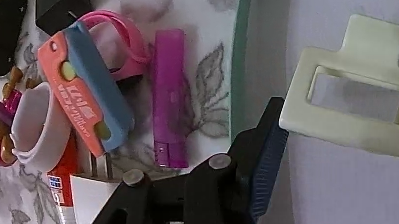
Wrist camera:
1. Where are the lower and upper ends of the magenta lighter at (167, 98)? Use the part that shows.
(170, 168) and (170, 28)
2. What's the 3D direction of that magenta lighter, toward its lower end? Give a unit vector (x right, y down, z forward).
x=0.01, y=0.99, z=-0.10
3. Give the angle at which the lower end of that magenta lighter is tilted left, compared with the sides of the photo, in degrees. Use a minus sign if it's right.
0
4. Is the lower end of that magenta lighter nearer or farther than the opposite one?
Nearer.
